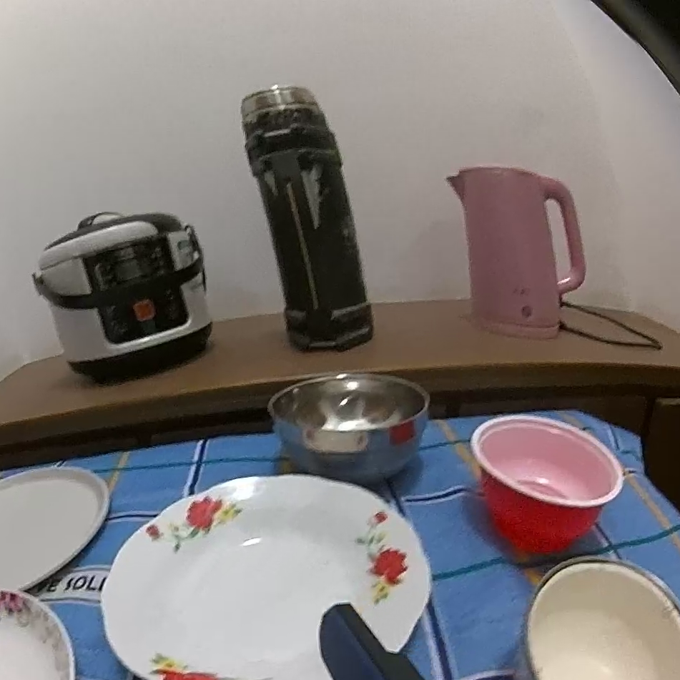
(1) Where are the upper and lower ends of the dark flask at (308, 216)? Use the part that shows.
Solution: (266, 87) and (335, 350)
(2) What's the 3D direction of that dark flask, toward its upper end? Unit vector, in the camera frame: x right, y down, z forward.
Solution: x=-0.12, y=-0.96, z=-0.24
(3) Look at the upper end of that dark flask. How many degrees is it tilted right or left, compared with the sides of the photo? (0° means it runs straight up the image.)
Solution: left by 15 deg
